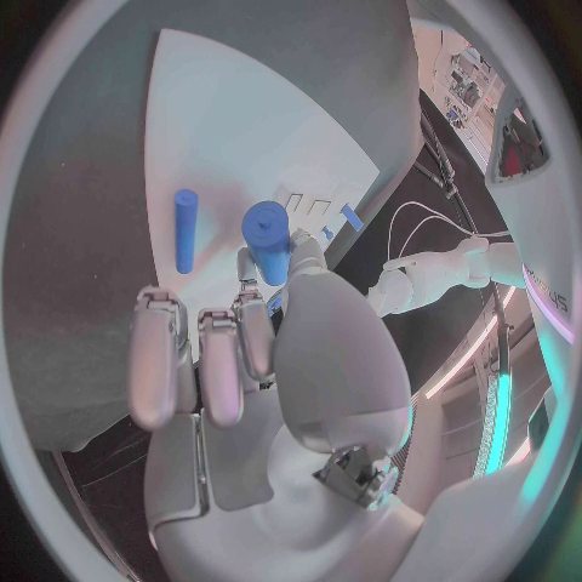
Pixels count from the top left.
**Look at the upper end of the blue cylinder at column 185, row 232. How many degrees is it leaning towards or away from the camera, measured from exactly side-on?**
39 deg towards the camera

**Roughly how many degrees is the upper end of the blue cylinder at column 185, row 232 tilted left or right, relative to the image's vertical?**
3 deg right

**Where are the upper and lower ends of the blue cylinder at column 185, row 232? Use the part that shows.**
column 188, row 190 and column 184, row 273

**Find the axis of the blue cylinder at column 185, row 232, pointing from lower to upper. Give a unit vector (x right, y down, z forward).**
[0.45, -0.60, -0.66]

